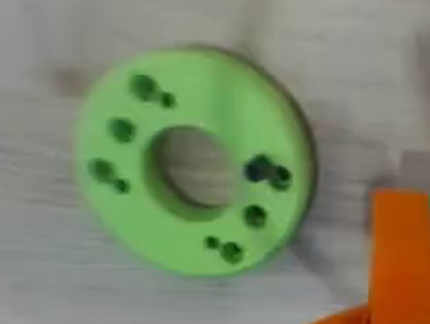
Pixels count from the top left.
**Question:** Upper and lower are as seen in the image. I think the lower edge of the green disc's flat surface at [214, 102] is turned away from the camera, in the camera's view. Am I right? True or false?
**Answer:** true

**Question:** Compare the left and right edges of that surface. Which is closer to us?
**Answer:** right

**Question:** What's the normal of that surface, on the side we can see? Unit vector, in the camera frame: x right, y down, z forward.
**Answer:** [-0.28, 0.27, -0.92]

